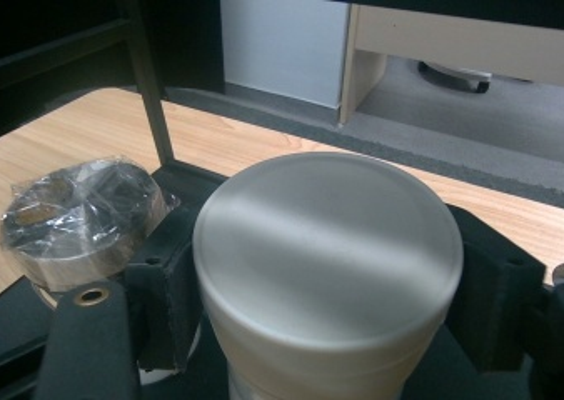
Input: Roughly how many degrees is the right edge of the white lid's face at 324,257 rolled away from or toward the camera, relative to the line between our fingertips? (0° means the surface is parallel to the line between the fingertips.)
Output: 3° toward.
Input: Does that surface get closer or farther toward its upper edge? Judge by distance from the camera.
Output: Farther.
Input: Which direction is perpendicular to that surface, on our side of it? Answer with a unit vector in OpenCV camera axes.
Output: (-0.05, -0.71, -0.70)
